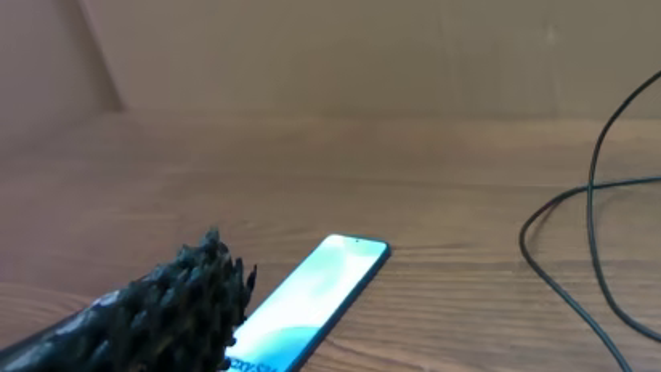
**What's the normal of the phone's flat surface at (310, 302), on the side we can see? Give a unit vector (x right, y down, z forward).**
(-0.30, -0.82, -0.48)

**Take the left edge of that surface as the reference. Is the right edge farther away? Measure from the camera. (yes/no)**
no

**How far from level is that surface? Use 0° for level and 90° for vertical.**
1°

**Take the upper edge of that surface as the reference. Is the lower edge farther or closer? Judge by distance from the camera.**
closer

